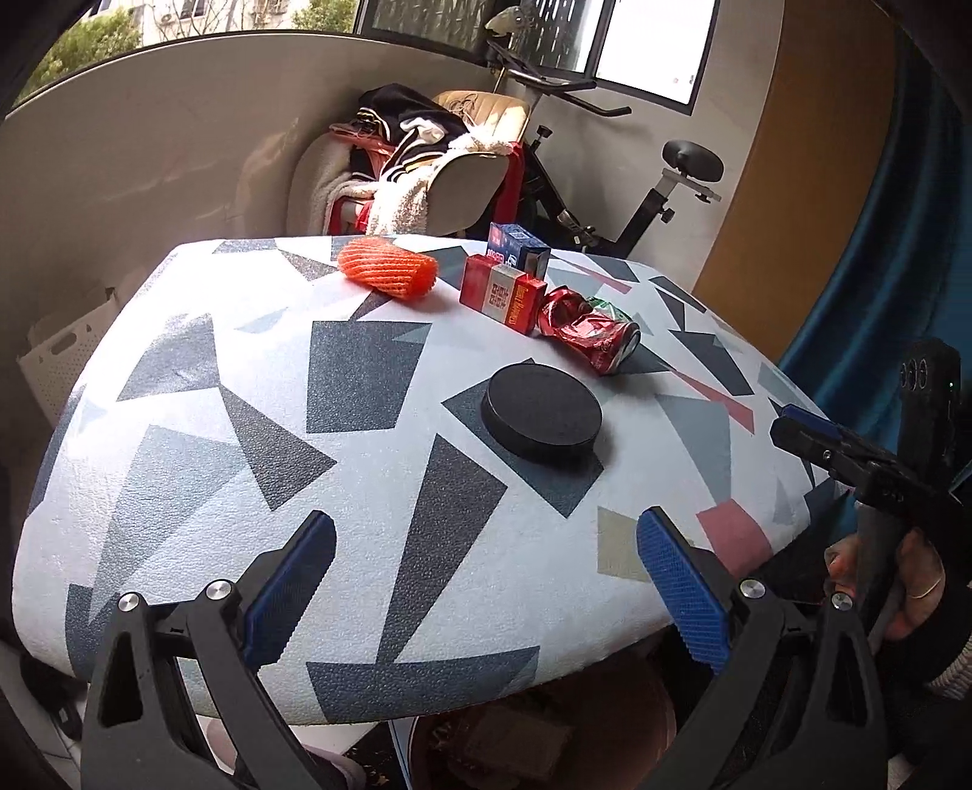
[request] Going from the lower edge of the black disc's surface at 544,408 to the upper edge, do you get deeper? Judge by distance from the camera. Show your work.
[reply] Normal (right, down, forward): x=0.20, y=-0.73, z=-0.65
Result: Yes
